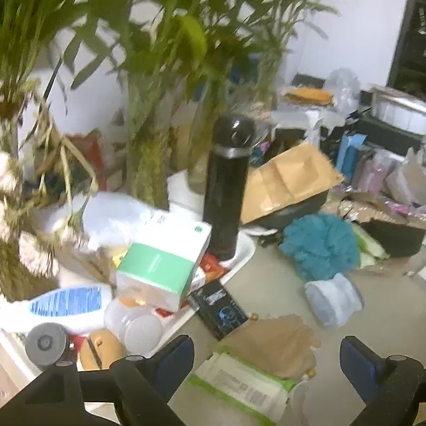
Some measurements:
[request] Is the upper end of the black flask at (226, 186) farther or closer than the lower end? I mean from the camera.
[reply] closer
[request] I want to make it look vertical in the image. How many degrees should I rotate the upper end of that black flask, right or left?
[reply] turn it 5° left
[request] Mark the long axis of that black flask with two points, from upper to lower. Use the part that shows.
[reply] (234, 113) and (221, 260)
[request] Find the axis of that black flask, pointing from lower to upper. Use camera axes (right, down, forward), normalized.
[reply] [0.04, -0.87, -0.50]
